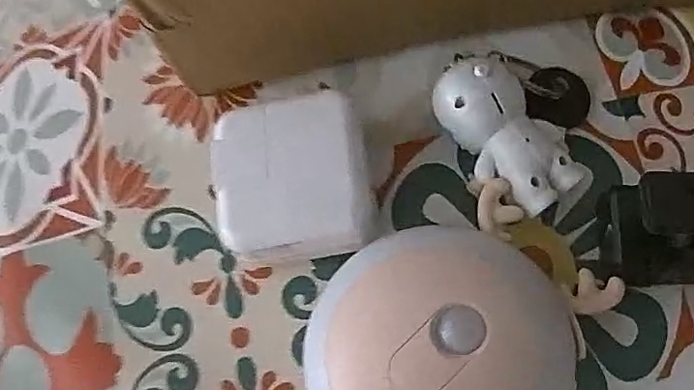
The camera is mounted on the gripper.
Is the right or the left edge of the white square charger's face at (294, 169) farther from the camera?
Left.

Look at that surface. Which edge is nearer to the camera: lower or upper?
Lower.

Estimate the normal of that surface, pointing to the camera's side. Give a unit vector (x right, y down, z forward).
x=-0.17, y=-0.28, z=-0.94

